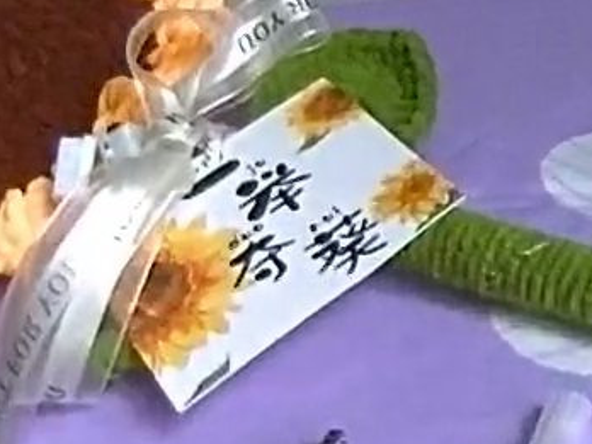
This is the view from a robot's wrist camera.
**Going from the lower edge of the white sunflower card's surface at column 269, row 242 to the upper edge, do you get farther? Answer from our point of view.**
Yes

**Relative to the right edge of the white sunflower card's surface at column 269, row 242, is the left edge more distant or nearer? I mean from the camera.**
More distant

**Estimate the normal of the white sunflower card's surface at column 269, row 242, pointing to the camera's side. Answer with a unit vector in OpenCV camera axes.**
(-0.28, -0.67, -0.69)

